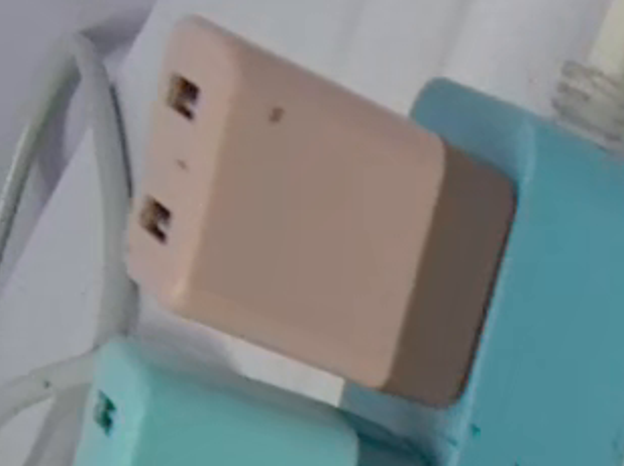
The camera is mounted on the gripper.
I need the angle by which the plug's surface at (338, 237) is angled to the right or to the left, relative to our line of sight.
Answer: 18° right.
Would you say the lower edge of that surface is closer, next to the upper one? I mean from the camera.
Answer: No.
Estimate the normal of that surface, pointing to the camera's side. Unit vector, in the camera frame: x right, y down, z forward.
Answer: x=0.30, y=0.19, z=-0.94
